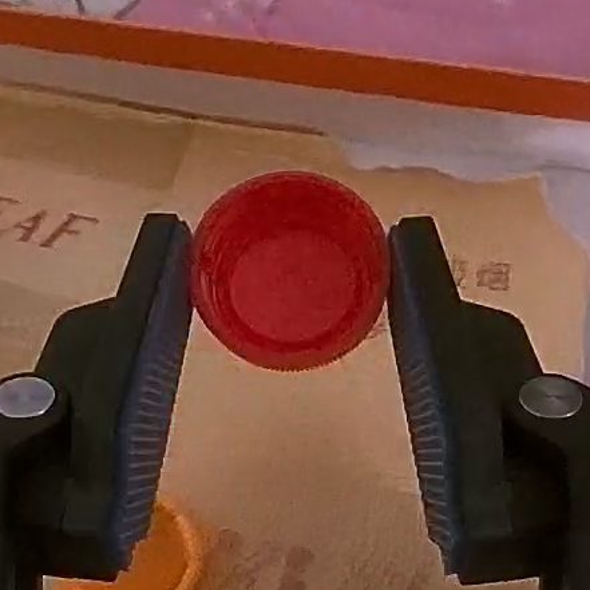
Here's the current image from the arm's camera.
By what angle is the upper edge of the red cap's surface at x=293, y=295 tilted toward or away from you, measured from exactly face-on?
7 degrees away
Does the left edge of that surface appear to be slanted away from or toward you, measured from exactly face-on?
away
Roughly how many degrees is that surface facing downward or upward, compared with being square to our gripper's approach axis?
40 degrees up
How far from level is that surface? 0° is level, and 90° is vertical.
18 degrees
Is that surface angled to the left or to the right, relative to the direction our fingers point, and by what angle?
16 degrees left
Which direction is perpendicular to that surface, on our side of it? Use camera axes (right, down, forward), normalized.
x=-0.21, y=-0.12, z=-0.97
